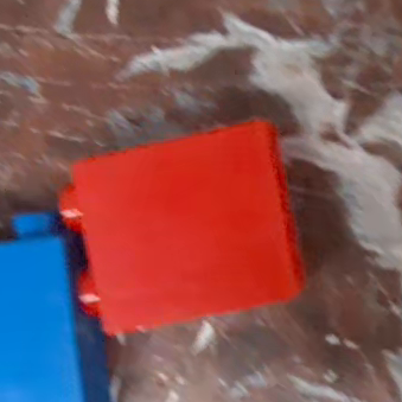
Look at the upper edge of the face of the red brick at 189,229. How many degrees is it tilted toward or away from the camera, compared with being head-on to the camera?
Toward by 3 degrees.

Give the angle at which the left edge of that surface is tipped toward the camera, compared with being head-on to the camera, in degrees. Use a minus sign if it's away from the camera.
-14

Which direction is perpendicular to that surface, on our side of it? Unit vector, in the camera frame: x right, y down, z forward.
[-0.22, 0.02, -0.98]

